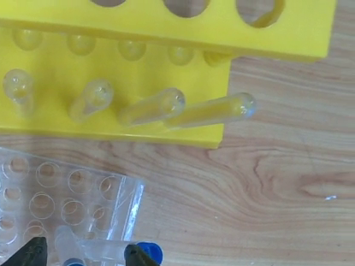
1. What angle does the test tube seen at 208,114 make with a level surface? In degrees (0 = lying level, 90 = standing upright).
85°
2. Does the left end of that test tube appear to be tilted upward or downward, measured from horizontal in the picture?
Down
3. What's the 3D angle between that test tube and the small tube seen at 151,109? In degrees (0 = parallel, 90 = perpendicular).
1°
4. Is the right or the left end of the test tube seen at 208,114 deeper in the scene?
Left
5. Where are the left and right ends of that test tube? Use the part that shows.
165,123 and 255,104
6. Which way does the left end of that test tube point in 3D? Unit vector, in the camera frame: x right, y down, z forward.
x=-0.48, y=0.06, z=0.88
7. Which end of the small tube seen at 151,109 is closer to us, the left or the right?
Right
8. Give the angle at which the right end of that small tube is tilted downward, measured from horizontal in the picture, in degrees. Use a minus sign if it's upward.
-19
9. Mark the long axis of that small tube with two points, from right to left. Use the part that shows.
184,98 and 119,120
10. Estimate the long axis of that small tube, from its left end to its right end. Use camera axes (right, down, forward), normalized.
x=0.46, y=-0.05, z=-0.89
